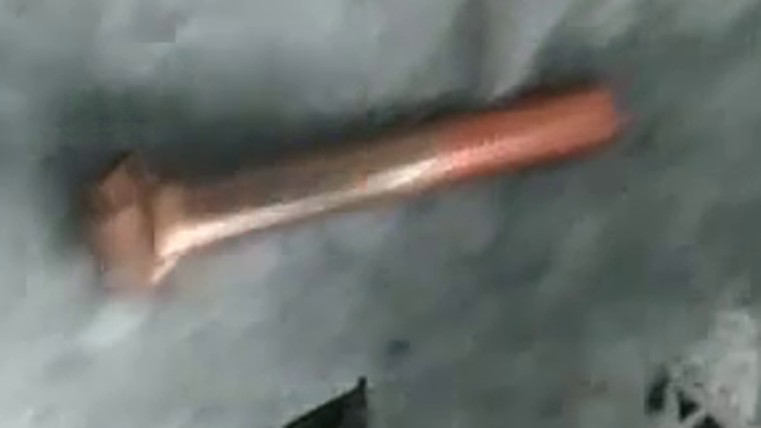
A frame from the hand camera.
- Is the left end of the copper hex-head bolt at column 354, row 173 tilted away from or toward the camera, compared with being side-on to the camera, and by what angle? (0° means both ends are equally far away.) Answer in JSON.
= {"direction": "toward", "degrees": 18}
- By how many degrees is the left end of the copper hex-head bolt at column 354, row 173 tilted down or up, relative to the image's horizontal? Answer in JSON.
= {"direction": "down", "degrees": 14}
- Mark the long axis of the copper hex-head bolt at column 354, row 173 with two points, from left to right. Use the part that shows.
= column 86, row 241 and column 619, row 106
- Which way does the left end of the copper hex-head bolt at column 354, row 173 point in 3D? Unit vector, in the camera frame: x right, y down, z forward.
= x=-0.92, y=0.25, z=-0.30
